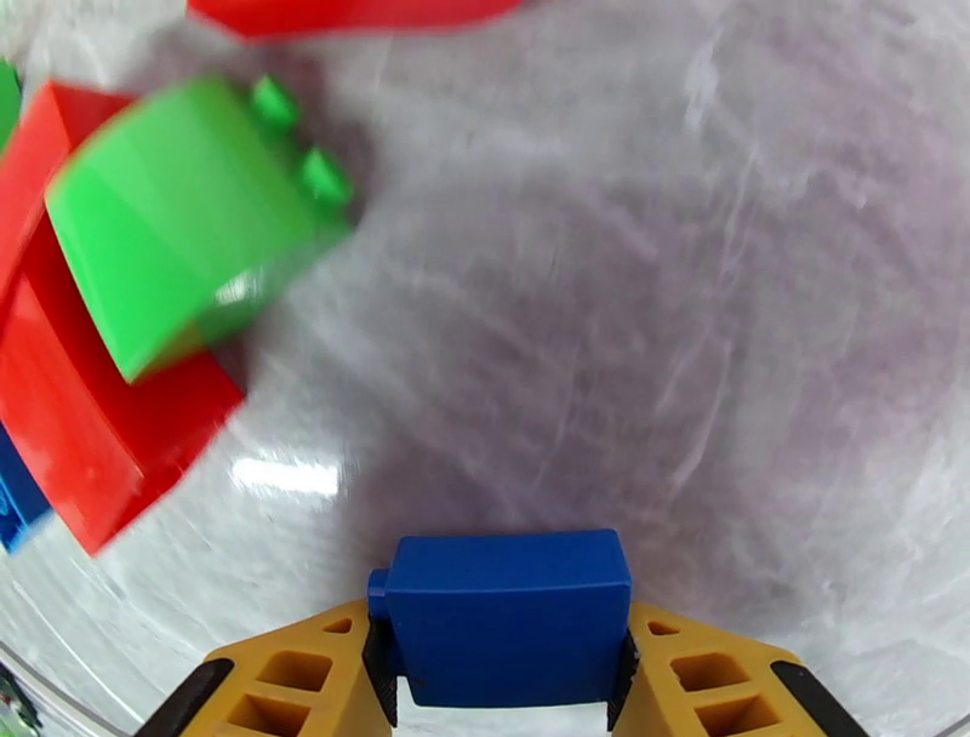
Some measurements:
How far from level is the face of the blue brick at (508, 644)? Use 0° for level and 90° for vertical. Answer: 2°
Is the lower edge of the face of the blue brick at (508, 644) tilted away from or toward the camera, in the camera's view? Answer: away
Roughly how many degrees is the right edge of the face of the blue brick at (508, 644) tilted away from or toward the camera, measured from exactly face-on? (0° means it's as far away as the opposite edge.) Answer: 1° toward
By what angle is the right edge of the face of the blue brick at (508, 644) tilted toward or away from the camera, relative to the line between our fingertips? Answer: 2° toward
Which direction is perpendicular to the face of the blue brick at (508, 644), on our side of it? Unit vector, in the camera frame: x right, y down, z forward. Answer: (-0.06, 0.24, -0.97)
